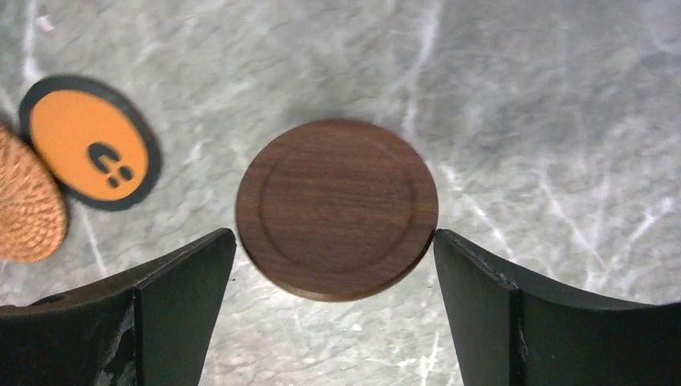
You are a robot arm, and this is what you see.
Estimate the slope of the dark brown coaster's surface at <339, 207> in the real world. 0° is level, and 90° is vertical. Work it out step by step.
Normal (right, down, forward): [0.01, -0.13, -0.99]
Up: [-0.17, 0.37, -0.91]
Result: 31°
